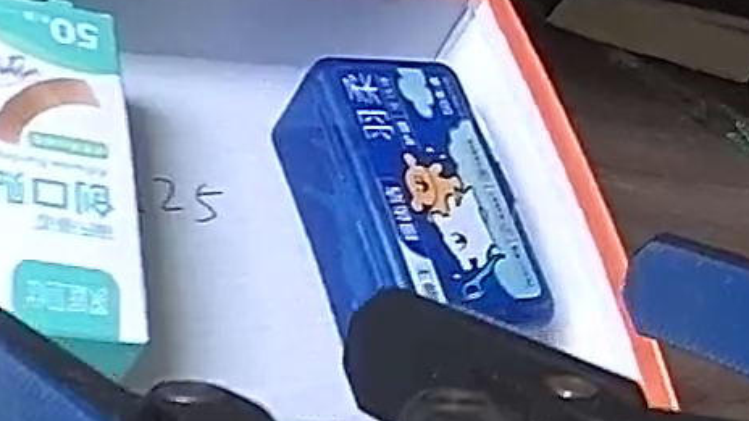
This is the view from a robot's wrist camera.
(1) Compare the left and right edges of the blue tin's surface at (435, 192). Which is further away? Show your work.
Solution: Normal (right, down, forward): (0.52, -0.54, -0.66)
Result: right
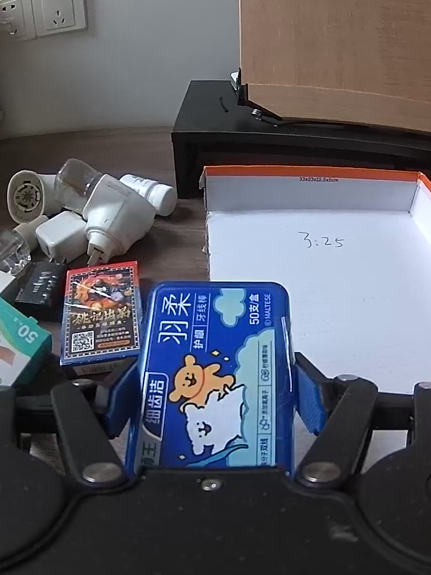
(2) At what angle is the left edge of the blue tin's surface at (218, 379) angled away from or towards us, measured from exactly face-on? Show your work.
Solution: Normal (right, down, forward): (-0.05, -0.55, -0.84)
Result: away by 3°
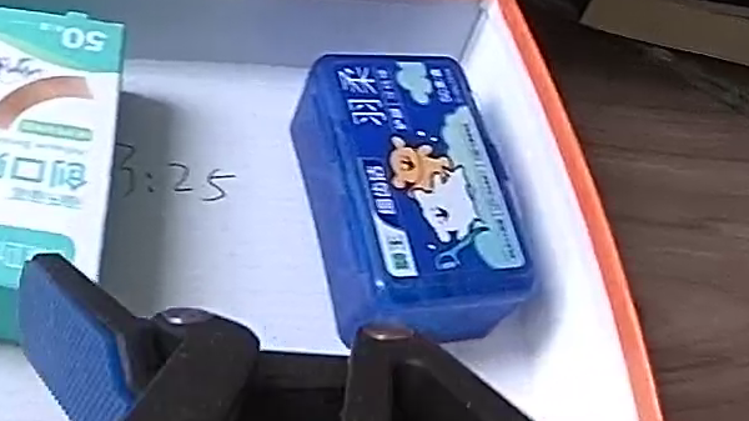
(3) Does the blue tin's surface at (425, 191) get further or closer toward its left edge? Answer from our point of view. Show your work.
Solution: Normal (right, down, forward): (0.35, -0.56, -0.75)
Result: closer
